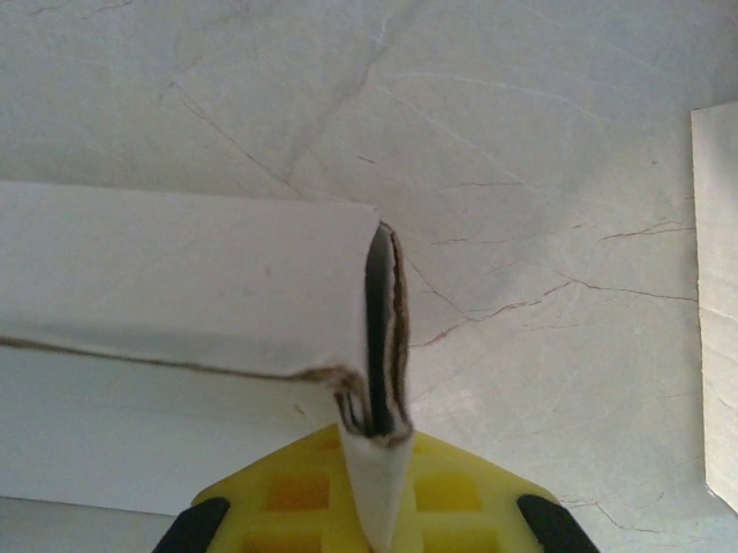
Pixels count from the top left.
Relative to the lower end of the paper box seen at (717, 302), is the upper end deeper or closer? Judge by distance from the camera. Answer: Closer.
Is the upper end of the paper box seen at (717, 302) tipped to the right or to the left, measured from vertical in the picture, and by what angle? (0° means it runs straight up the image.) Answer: 0°.
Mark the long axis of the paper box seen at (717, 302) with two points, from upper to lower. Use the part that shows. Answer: (717, 106) and (719, 506)
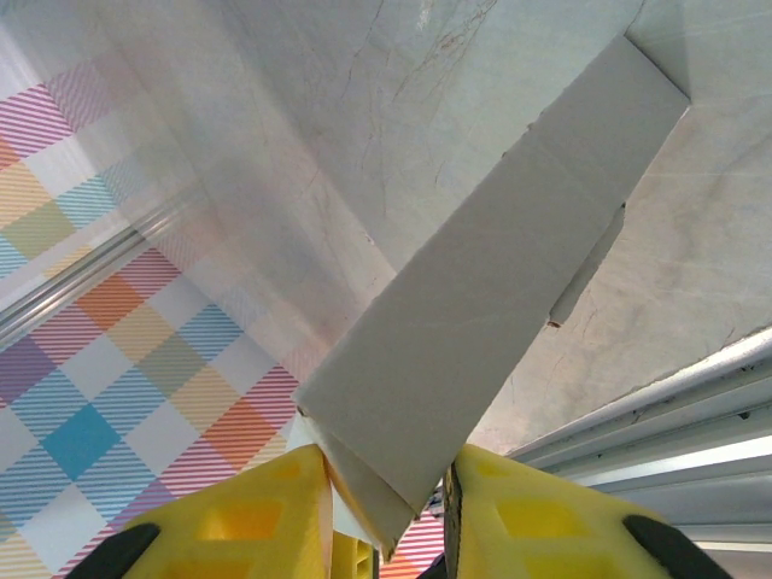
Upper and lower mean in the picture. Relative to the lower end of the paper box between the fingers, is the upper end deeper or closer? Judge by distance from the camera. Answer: Deeper.
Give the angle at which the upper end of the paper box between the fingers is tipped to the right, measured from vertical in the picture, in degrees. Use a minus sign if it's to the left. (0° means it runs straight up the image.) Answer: 37
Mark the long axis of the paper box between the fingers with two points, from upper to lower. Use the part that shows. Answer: (654, 54) and (323, 502)
